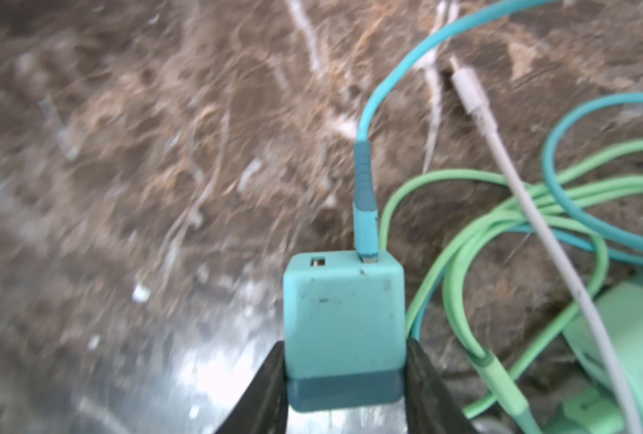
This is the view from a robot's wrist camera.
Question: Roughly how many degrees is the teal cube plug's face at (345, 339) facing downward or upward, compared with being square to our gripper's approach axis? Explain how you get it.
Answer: Normal (right, down, forward): (-0.05, 0.03, -1.00)
Fingers: (0.08, -0.46, 0.88)
Result: 25° up

